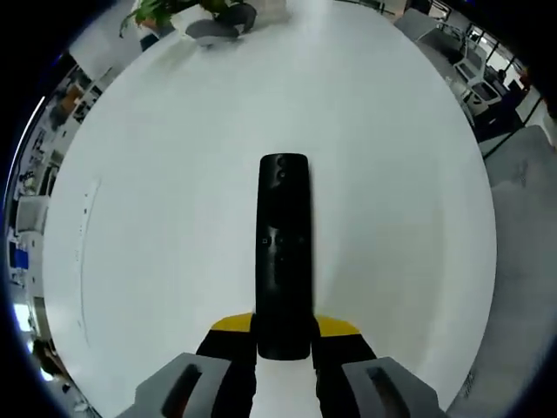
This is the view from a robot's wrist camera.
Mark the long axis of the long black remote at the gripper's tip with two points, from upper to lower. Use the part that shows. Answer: 286,153 and 284,359
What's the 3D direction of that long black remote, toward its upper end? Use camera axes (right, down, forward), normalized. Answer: [0.02, -0.96, 0.29]
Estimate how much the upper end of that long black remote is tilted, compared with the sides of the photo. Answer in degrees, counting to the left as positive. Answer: 0
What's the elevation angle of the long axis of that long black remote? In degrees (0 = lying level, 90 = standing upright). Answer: 1 degree
